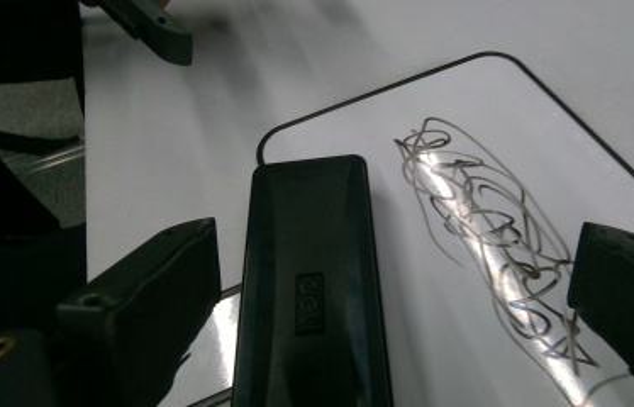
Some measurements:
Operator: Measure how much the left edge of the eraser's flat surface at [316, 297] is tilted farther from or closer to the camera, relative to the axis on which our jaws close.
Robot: Farther by 6°.
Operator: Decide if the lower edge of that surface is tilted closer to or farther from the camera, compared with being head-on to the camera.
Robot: Closer.
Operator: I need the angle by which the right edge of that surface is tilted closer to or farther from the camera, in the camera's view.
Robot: Closer by 12°.
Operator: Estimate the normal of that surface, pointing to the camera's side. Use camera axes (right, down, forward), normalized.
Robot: [-0.19, -0.52, -0.84]
